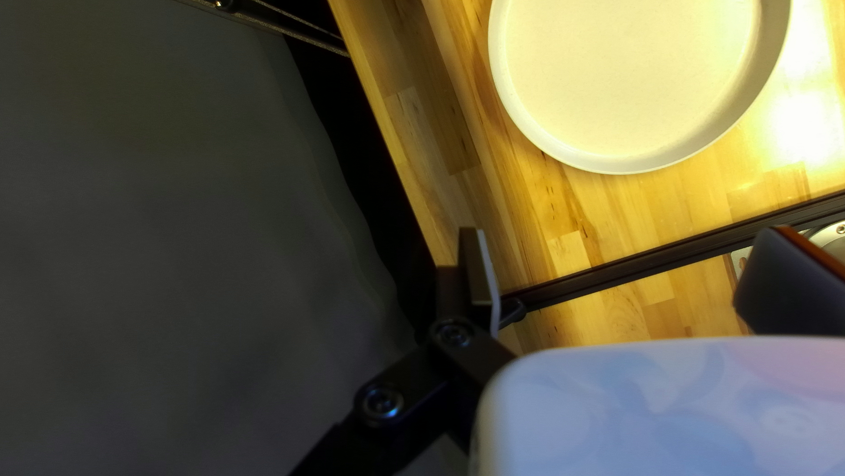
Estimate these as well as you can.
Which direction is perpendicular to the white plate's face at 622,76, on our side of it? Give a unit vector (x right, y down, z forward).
[-0.14, 0.24, -0.96]
